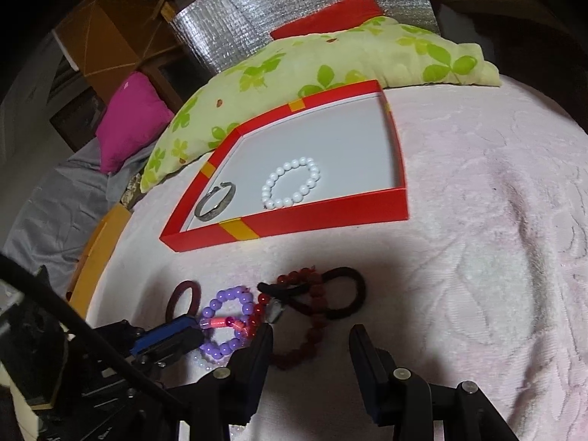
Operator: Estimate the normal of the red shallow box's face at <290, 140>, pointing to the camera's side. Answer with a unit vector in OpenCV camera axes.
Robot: x=-0.43, y=-0.63, z=-0.65
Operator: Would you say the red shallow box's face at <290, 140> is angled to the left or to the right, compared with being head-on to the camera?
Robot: Left
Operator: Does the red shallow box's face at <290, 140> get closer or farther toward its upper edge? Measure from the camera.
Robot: Farther
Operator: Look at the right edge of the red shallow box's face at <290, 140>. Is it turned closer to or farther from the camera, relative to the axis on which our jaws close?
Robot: Closer
